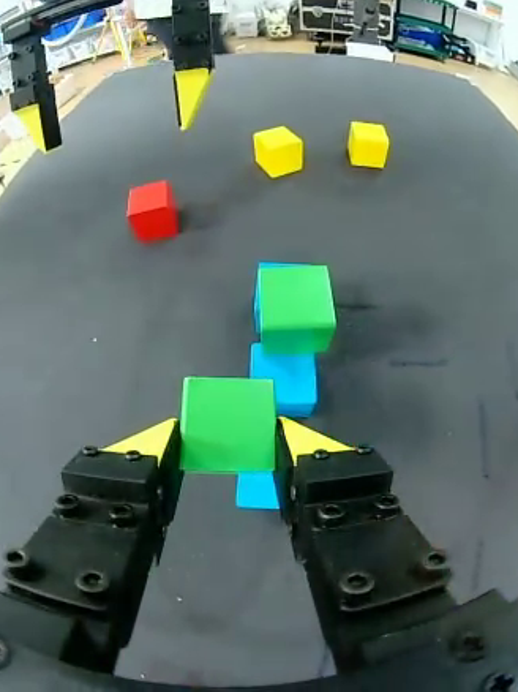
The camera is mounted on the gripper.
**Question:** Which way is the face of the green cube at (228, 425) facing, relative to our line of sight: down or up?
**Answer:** Up.

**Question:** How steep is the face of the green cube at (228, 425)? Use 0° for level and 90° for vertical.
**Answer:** 8°.

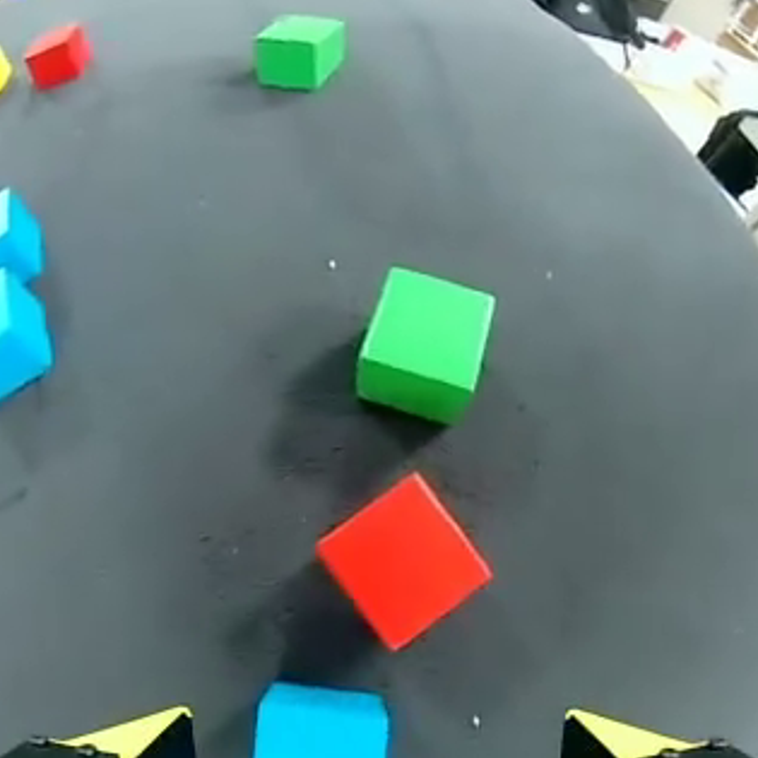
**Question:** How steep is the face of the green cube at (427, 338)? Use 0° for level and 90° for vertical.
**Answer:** 1°.

